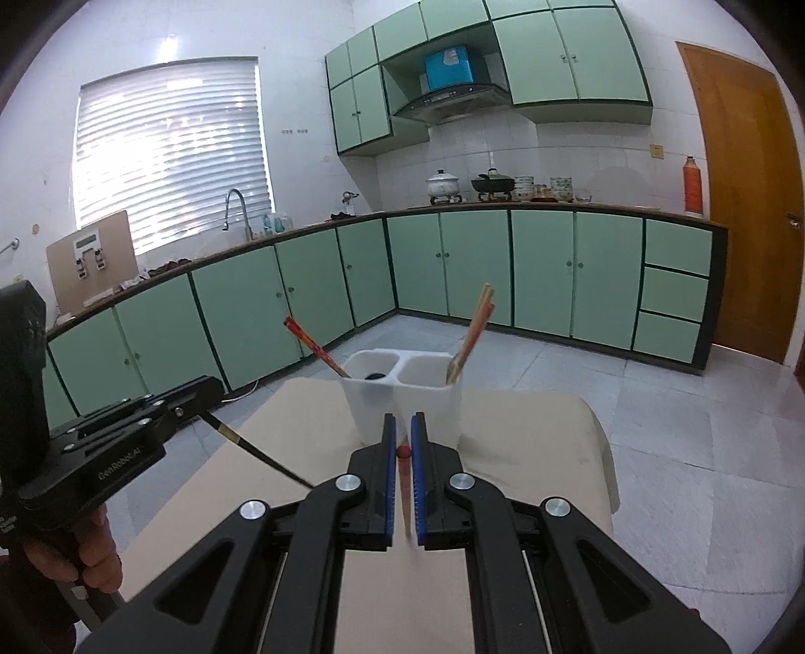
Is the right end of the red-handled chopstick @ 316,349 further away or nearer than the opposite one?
Further away

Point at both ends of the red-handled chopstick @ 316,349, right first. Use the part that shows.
348,378 and 285,319

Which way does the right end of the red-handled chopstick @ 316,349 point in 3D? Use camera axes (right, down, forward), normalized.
(0.53, 0.66, 0.53)

